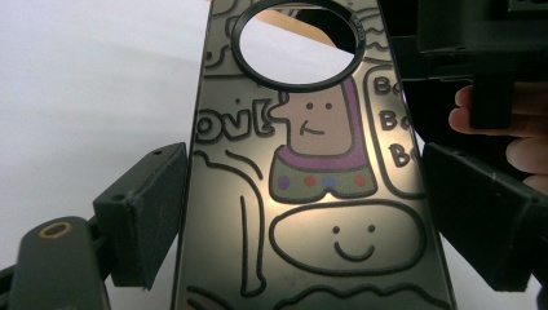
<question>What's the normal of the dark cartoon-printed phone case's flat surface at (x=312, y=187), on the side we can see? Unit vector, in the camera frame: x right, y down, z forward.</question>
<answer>(0.04, -0.39, -0.92)</answer>
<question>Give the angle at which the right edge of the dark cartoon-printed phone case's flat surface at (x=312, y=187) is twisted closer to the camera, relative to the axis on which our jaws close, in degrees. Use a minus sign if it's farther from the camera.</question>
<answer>-2</answer>
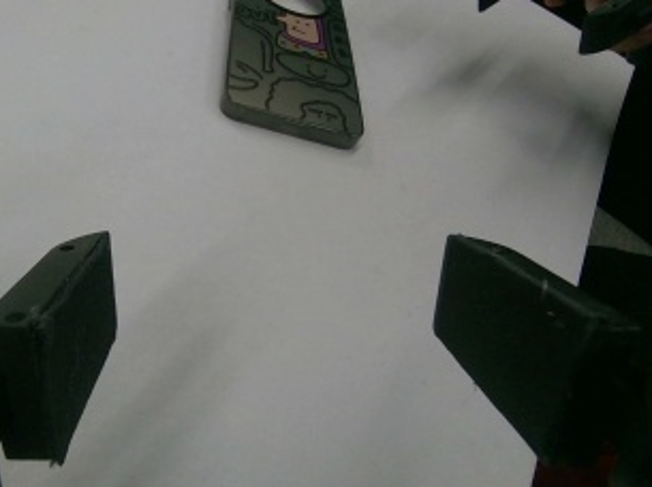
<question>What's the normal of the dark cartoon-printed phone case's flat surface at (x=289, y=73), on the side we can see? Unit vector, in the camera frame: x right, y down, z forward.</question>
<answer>(0.43, -0.55, -0.72)</answer>
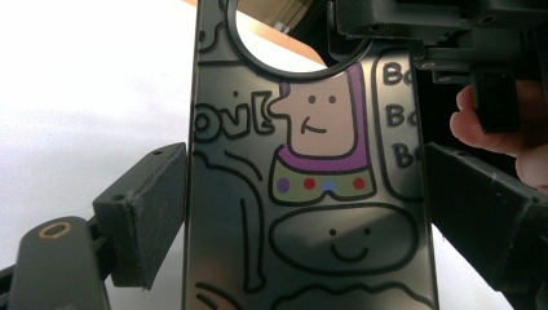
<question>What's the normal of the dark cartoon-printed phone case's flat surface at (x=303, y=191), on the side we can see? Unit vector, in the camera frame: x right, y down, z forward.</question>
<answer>(-0.03, -0.20, -0.98)</answer>
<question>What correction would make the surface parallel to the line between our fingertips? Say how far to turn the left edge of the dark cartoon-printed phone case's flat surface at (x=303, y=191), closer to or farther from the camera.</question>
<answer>Turn it closer to the camera by 2°</answer>
